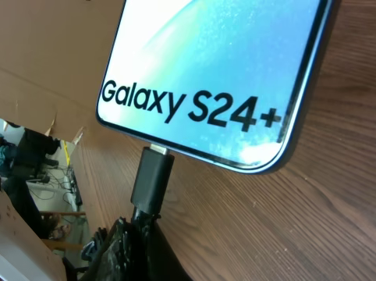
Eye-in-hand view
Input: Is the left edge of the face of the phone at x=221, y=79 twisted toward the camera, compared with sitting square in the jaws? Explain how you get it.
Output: Normal (right, down, forward): x=-0.52, y=-0.19, z=-0.84
Line between the fingertips: x=0.99, y=0.01, z=0.17
Result: No.
